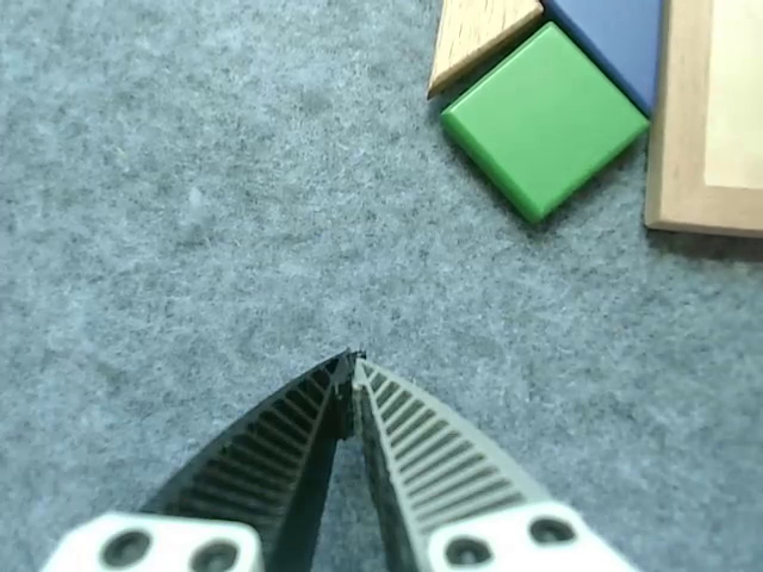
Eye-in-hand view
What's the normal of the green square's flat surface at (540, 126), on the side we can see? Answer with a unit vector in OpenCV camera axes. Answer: (-0.05, -0.09, -0.99)
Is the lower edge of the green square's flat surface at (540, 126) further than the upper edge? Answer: No
